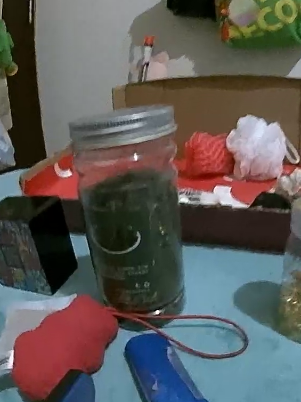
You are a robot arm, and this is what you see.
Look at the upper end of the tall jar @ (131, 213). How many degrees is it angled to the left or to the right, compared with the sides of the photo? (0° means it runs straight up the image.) Left by 6°.
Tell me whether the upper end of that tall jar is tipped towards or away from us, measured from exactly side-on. Towards.
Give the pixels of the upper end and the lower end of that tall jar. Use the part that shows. (123, 108) and (146, 318)
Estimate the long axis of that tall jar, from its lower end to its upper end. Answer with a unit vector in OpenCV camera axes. x=-0.08, y=-0.94, z=-0.33
